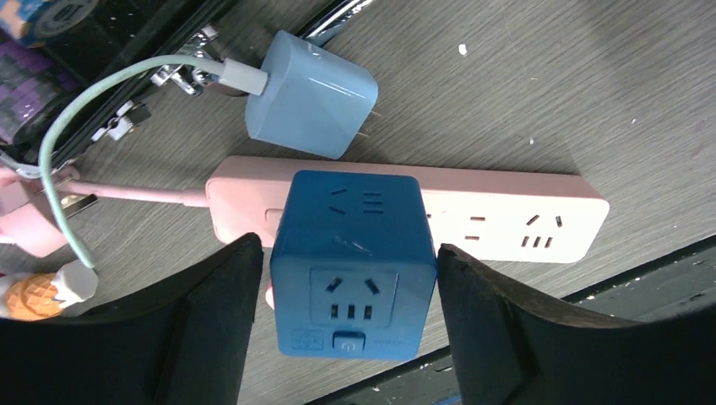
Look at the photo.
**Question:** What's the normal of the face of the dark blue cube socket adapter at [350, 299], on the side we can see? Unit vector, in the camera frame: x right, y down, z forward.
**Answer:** [-0.02, 0.45, -0.90]

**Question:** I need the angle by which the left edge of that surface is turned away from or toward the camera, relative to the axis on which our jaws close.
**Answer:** Away from the camera by 1°

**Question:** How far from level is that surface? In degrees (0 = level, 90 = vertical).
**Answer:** 8°

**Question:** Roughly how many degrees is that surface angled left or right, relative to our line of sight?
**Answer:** Left by 3°

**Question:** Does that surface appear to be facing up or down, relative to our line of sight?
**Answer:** Down

